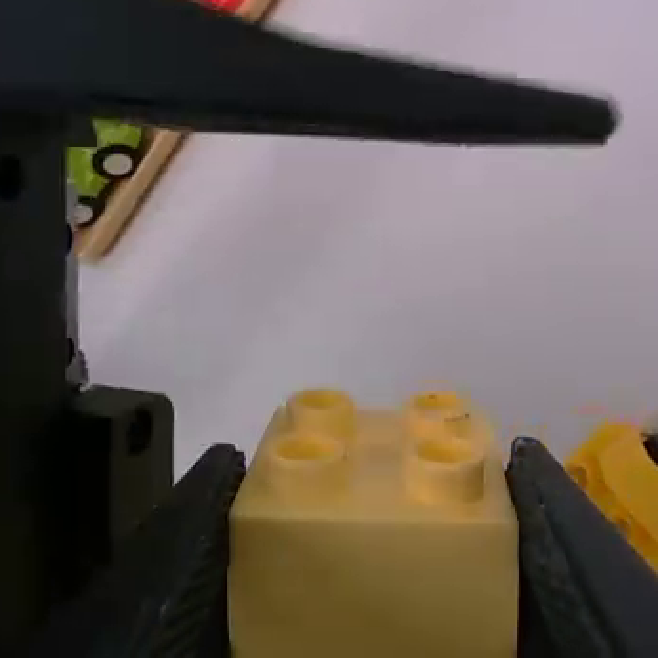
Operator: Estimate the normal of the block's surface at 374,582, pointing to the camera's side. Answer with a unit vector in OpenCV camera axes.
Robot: [-0.08, 0.27, -0.96]
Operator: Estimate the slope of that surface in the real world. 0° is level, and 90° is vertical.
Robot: 50°
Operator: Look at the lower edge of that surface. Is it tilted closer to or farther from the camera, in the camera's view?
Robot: Farther from the camera
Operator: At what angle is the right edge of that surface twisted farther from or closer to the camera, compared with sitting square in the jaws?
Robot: 2° closer to the camera
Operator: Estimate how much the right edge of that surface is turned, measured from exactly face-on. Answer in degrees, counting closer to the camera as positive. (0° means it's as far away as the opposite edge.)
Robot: 2
